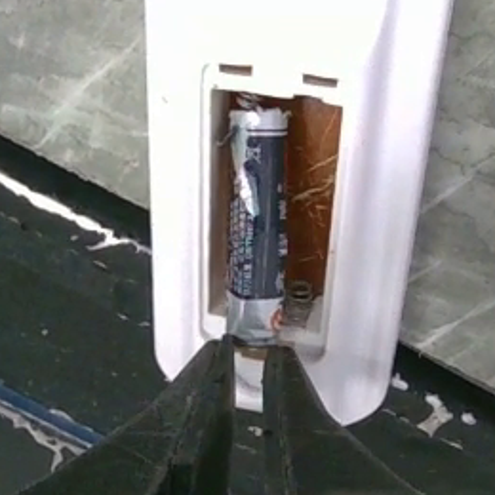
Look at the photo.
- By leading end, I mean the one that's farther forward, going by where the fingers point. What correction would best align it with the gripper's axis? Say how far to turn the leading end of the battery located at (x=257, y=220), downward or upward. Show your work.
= Ends: upper (x=258, y=94); lower (x=256, y=345)
Axis, lower to upper (right, down, forward): (0.00, -0.95, -0.33)
Fingers: (0.03, -0.76, 0.65)
Result: turn it 60° downward
